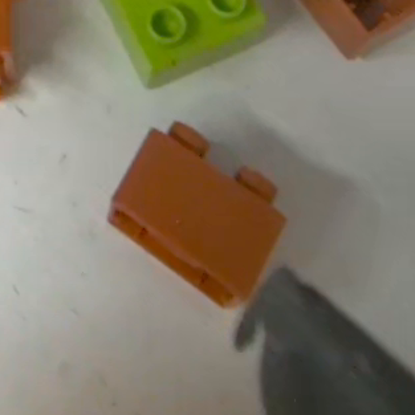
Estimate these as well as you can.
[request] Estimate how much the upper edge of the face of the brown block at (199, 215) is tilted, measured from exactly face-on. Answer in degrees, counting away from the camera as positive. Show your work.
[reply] Normal (right, down, forward): (0.14, -0.13, -0.98)
Result: 7
